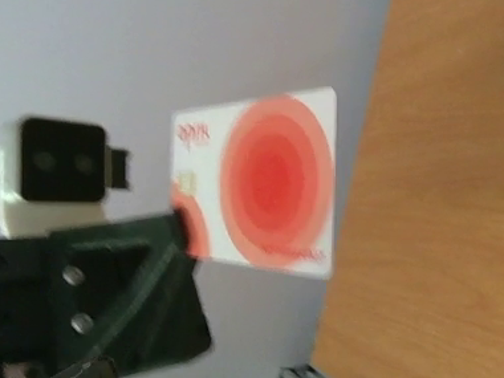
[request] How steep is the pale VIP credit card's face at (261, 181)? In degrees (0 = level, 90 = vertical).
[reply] 26 deg
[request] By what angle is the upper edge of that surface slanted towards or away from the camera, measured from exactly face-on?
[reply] Away by 4 deg
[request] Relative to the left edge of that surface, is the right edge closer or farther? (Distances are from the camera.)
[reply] Closer
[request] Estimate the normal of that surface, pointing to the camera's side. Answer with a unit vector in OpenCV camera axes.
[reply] x=-0.78, y=-0.03, z=-0.62
